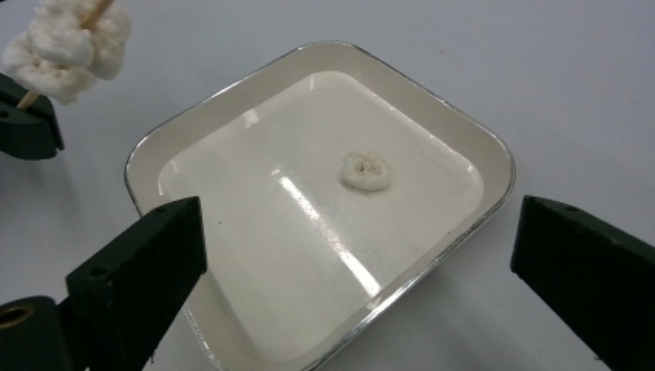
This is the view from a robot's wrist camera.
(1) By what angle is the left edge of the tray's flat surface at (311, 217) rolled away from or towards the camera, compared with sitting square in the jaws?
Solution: 8° away
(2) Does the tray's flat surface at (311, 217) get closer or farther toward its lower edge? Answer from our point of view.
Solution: closer
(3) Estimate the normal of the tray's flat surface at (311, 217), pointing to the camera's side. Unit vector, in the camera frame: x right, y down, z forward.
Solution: [-0.13, -0.57, -0.81]
